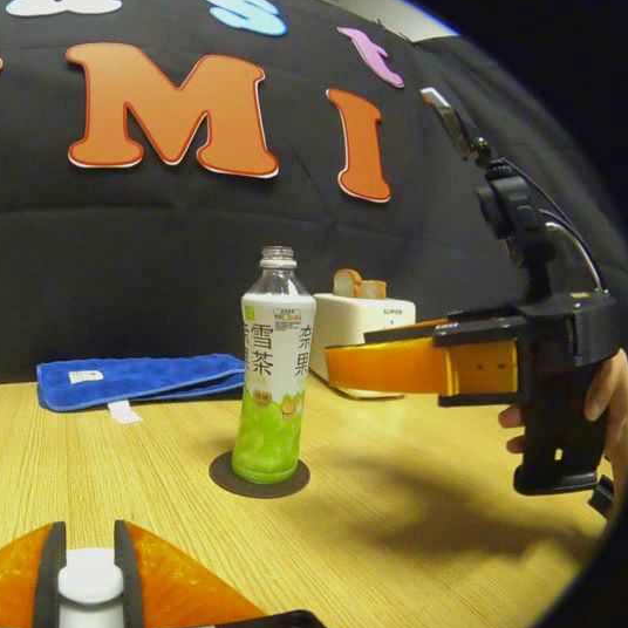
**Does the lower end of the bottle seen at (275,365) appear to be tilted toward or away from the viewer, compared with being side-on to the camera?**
Away

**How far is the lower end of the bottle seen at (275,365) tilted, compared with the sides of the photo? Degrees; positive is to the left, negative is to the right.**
3

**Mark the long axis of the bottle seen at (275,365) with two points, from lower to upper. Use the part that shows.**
(260,483) and (274,246)

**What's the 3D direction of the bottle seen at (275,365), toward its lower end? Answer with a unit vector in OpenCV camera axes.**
[-0.04, 0.99, 0.16]

